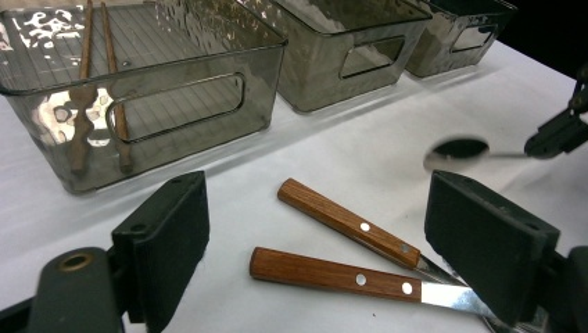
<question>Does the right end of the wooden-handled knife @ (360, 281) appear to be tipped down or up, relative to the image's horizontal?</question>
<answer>Down</answer>
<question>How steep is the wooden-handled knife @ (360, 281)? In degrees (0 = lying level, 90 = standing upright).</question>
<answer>1 degree</answer>
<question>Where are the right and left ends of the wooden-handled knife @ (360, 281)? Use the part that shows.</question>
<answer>(493, 304) and (250, 262)</answer>
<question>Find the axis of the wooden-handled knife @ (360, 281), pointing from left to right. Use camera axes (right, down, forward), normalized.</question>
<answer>(0.98, 0.19, 0.07)</answer>
